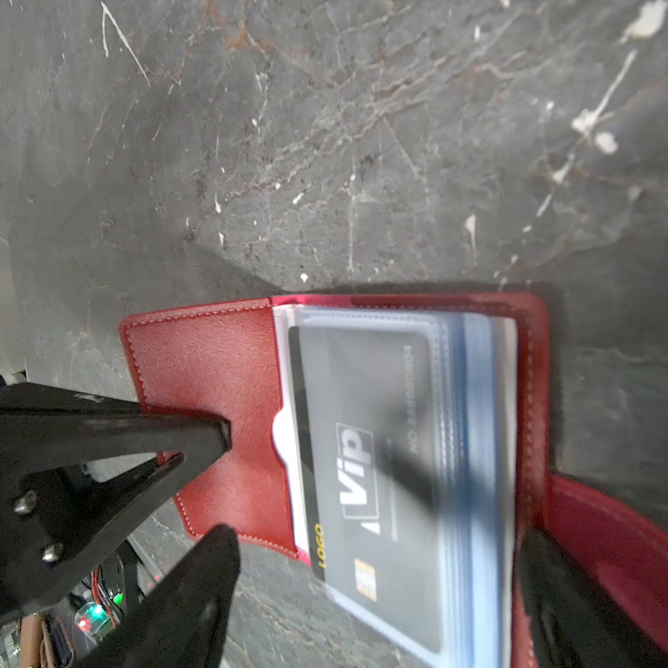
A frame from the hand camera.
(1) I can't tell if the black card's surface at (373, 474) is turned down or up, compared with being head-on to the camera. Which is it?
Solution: down
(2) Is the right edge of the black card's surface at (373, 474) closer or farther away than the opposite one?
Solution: closer
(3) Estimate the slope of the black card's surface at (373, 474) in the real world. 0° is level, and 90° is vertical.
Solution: 2°
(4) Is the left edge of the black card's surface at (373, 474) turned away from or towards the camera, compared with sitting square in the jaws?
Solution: away from the camera
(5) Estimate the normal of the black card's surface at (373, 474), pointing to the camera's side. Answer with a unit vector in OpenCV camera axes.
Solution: x=-0.69, y=0.19, z=-0.70
